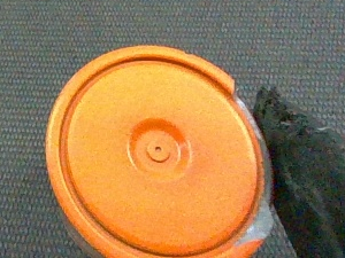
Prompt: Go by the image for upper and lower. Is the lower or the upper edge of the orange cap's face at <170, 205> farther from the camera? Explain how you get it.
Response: Normal (right, down, forward): x=0.23, y=-0.28, z=-0.93
Result: Upper

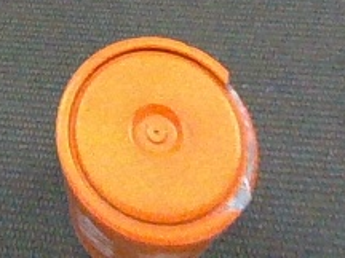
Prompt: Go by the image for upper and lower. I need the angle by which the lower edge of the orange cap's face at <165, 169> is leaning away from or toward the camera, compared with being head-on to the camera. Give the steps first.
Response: Normal (right, down, forward): x=0.11, y=-0.31, z=-0.95
Result: Toward by 15°

